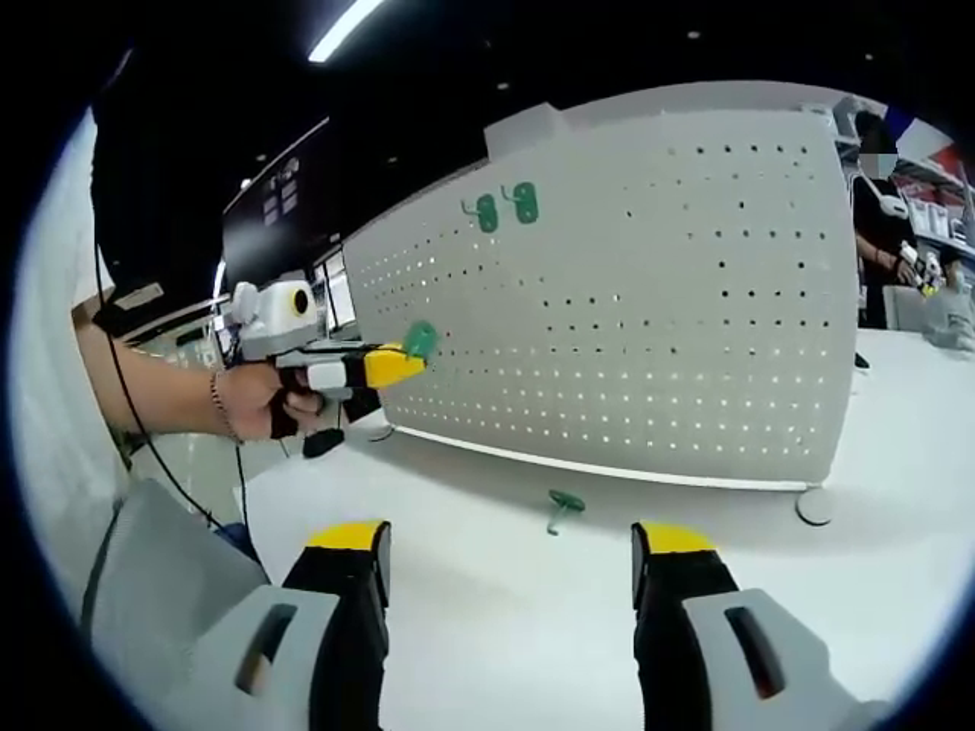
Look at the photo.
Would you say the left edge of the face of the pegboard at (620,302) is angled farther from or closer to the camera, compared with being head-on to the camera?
Farther from the camera.
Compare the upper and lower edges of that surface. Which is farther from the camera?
The lower edge.
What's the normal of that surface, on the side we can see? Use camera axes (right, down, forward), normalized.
x=-0.60, y=0.33, z=-0.73
